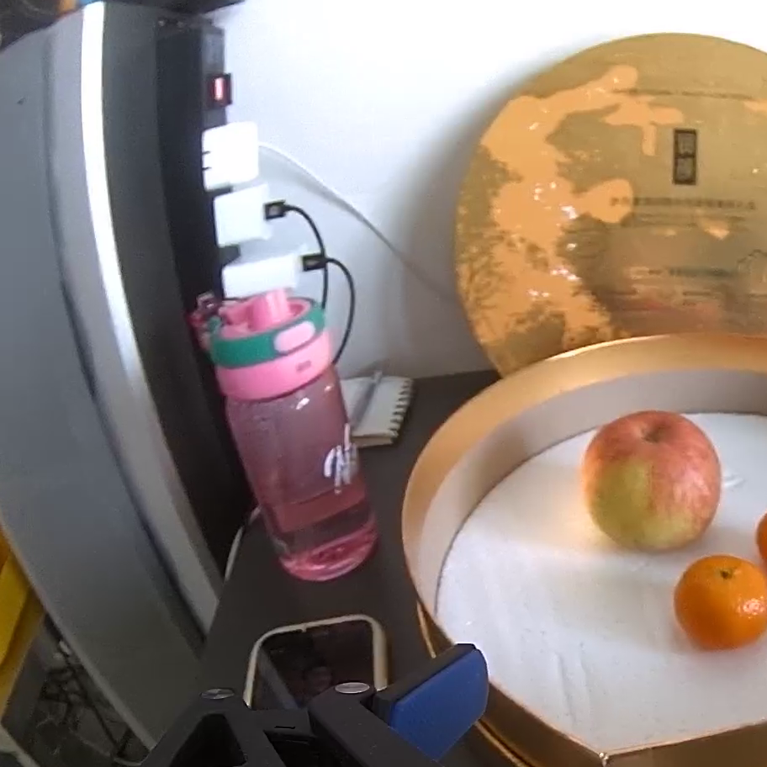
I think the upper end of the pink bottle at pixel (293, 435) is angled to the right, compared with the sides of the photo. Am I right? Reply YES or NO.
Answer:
NO
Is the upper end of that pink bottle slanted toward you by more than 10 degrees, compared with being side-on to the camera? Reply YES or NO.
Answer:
YES
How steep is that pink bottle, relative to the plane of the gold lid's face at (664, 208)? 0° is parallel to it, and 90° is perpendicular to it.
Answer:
20 degrees.
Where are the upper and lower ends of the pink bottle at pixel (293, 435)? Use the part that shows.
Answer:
(263, 291) and (337, 576)
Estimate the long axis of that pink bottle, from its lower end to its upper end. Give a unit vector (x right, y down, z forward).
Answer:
x=-0.17, y=-0.90, z=-0.39
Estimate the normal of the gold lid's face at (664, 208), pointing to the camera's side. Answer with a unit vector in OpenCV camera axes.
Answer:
x=-0.33, y=0.10, z=-0.94
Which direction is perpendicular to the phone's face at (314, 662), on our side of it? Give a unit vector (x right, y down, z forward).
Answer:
x=-0.18, y=-0.90, z=-0.40
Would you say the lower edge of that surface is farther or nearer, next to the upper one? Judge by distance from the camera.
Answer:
Nearer.
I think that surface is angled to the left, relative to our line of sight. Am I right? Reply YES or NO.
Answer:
YES
